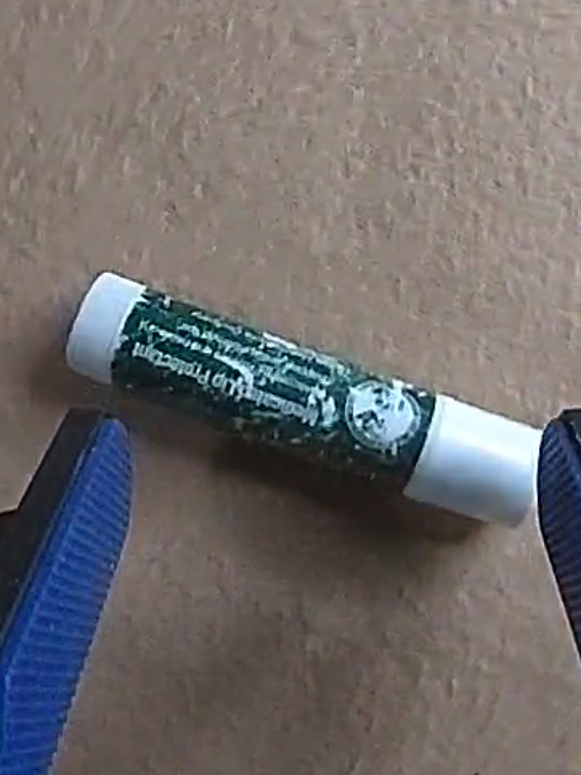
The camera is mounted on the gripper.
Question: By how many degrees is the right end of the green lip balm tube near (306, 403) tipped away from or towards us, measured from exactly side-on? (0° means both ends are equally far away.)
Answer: 1 degree away from us.

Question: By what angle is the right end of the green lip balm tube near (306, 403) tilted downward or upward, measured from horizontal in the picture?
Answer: 20 degrees downward.

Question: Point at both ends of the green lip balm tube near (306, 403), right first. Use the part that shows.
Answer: (540, 483) and (75, 314)

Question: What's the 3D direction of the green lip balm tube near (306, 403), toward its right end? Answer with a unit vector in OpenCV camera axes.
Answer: (0.94, 0.35, 0.00)

